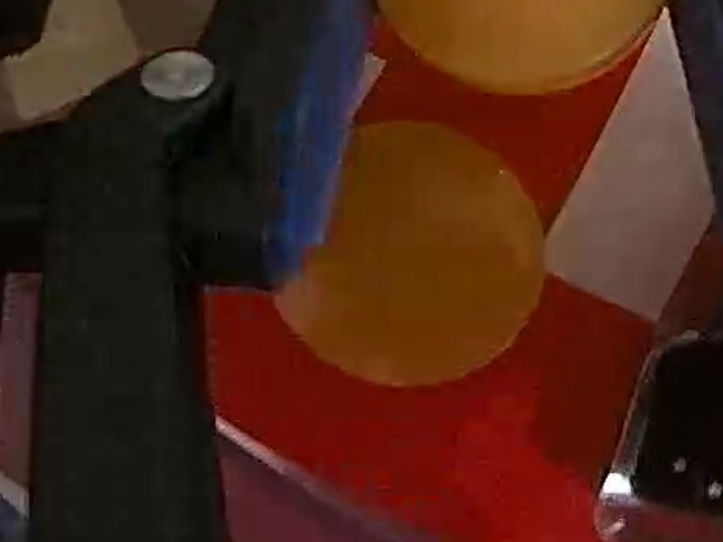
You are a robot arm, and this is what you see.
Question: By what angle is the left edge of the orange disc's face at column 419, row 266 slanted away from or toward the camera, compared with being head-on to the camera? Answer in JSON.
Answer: {"direction": "away", "degrees": 10}

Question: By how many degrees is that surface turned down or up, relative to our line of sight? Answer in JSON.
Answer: {"direction": "down", "degrees": 3}

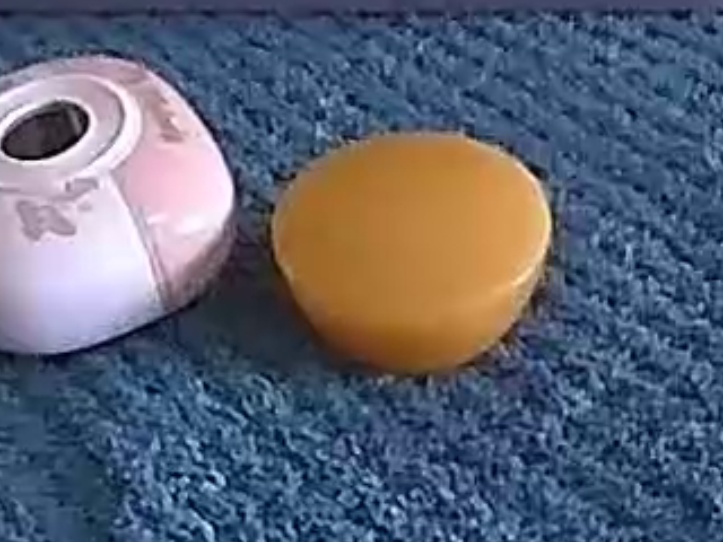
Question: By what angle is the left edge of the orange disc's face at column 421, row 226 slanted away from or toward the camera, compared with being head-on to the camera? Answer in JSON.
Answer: {"direction": "away", "degrees": 5}

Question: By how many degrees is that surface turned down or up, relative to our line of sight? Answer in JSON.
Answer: {"direction": "up", "degrees": 44}

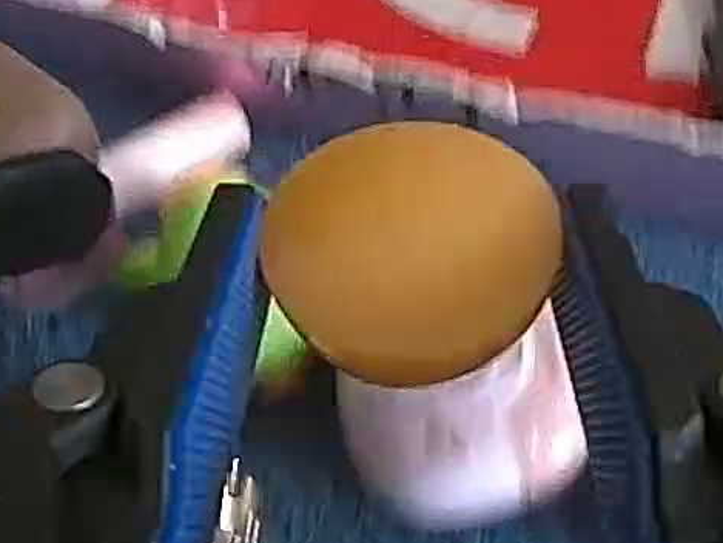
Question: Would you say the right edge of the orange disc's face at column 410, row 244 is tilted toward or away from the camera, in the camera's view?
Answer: toward

